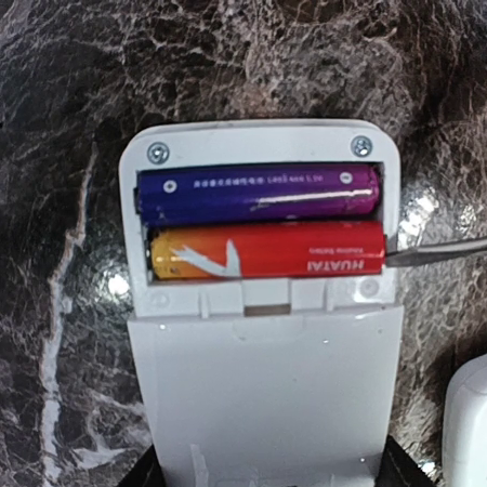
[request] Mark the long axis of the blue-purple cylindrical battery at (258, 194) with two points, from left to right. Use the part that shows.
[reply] (137, 203) and (379, 189)
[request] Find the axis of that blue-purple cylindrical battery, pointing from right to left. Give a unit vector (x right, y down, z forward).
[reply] (-1.00, 0.07, -0.01)
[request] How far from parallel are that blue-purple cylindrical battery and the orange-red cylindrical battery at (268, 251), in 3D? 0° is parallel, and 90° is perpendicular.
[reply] 4°
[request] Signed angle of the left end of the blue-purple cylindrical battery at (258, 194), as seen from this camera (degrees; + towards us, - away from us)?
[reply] 4
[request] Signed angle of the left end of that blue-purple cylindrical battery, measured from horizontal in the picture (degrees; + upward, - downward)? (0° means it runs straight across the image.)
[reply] -3
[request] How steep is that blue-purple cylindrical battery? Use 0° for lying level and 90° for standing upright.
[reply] 2°
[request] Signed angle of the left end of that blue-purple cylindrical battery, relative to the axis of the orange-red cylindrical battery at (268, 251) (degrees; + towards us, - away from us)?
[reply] 3
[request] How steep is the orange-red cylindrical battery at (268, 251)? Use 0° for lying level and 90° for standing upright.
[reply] 2°
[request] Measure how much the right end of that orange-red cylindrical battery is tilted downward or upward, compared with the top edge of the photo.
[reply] up by 2°
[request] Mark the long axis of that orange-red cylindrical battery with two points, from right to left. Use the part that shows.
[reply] (385, 247) and (151, 255)
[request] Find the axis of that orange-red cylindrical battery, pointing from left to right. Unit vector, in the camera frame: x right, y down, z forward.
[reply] (1.00, -0.04, -0.04)
